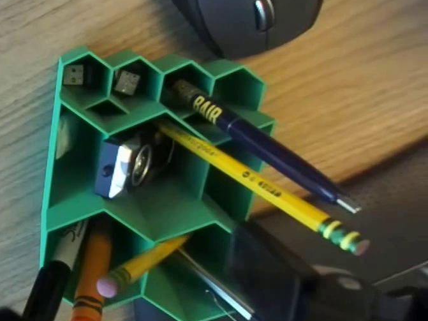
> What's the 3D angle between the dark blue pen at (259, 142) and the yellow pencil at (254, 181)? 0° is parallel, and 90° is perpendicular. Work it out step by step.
Ends: left (173, 83); right (358, 211)
Axis, right to left (right, down, forward): x=-0.61, y=-0.54, z=0.58
Other ends: right (365, 249); left (160, 123)
Other axis, left to right: x=0.64, y=0.44, z=-0.63
Result: 7°
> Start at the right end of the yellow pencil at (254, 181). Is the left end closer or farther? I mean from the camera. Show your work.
Ends: left (160, 123); right (365, 249)
Axis, right to left (right, down, forward): x=-0.64, y=-0.44, z=0.63
Result: farther
